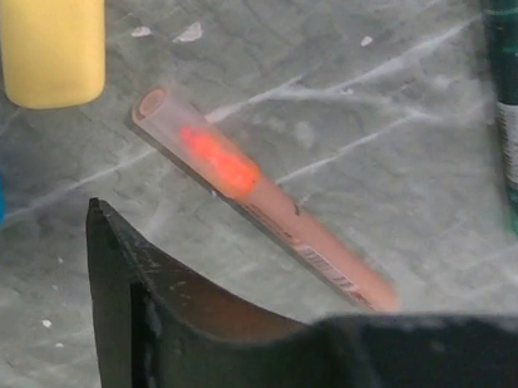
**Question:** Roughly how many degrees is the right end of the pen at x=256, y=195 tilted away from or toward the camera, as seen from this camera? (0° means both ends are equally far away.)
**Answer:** 42 degrees away from the camera

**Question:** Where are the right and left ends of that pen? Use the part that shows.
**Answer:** x=391, y=314 and x=144, y=95

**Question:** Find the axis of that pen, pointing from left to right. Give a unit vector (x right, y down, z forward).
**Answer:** (0.56, 0.53, 0.63)

